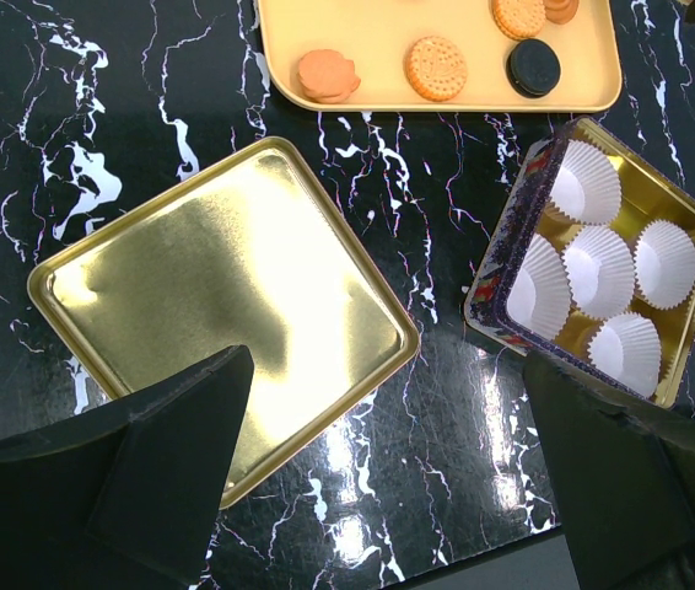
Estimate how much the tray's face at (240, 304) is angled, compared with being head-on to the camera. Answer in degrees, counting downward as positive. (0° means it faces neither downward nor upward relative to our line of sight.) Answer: -3
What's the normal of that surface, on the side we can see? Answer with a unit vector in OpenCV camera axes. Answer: x=0.24, y=-0.07, z=-0.97
